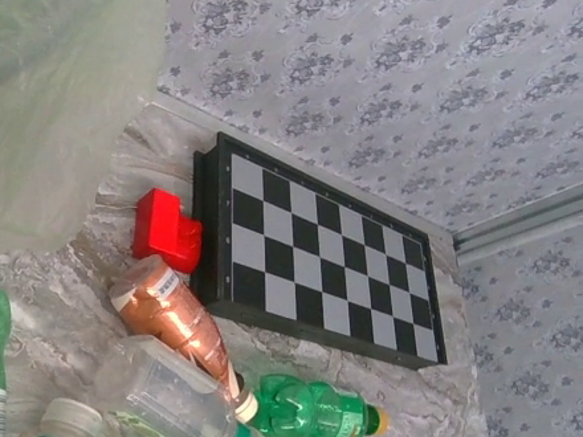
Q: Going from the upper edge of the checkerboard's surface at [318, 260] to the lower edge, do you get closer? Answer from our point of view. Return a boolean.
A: True
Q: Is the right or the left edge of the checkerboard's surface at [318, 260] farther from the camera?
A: The right edge
